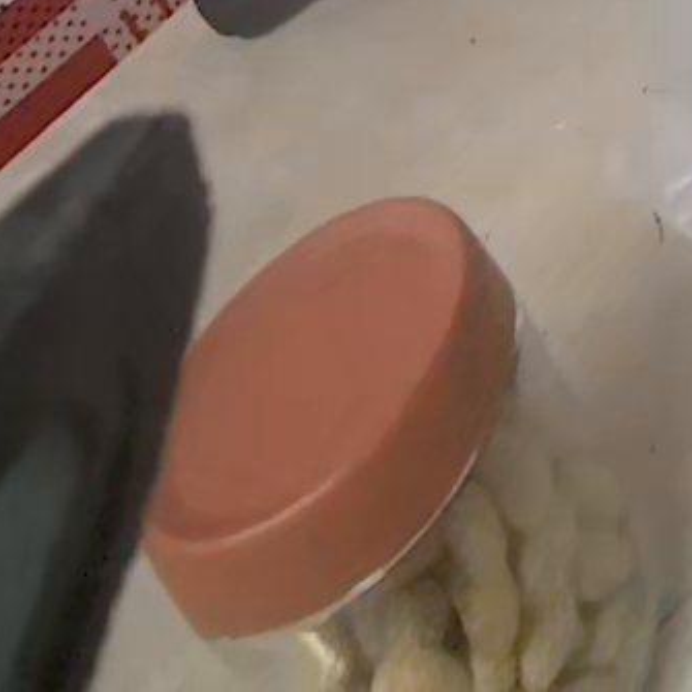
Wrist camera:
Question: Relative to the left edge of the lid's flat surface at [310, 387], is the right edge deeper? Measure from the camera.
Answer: no

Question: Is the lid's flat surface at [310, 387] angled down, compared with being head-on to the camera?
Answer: no

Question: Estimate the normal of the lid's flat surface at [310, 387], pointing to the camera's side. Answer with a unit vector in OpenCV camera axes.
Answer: x=-0.51, y=-0.62, z=-0.60

